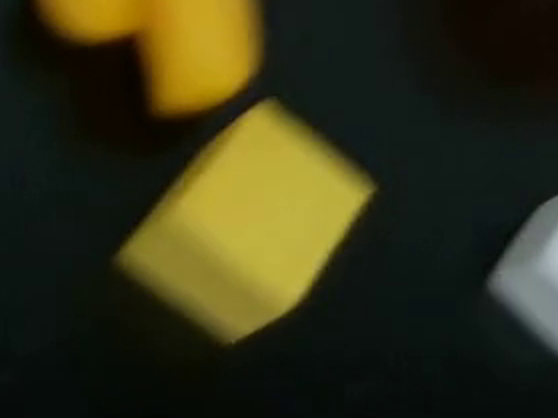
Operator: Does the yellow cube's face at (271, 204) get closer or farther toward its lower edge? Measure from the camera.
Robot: closer
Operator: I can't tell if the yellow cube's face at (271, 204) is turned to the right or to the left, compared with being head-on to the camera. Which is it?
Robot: to the right
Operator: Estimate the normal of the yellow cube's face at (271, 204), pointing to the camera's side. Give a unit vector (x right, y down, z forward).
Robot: [0.38, -0.29, -0.88]
